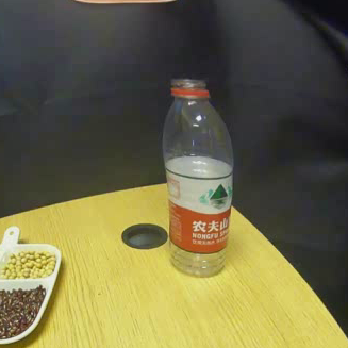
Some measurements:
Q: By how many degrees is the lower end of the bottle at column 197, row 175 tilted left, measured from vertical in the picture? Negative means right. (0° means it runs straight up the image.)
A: -4
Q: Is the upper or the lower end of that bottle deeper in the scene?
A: lower
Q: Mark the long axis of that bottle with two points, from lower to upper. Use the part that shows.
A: column 197, row 275 and column 183, row 79
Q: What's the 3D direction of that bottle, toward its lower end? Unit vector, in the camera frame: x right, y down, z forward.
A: x=0.03, y=0.98, z=0.20
